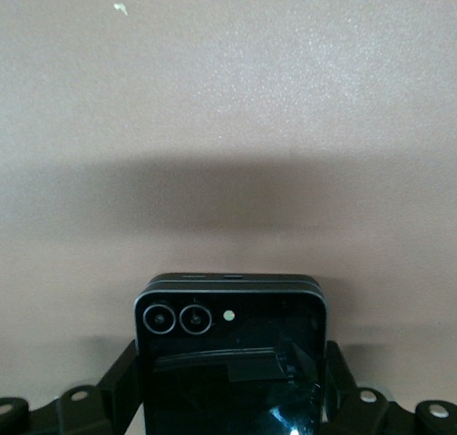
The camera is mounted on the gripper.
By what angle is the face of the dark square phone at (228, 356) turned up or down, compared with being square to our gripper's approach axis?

6° down

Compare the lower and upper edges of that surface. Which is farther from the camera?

Lower

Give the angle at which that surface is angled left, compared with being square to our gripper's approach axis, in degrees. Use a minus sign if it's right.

0

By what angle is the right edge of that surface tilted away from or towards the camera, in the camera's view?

4° towards

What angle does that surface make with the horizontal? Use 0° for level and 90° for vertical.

4°

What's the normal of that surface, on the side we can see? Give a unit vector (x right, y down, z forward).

[-0.07, 0.18, -0.98]

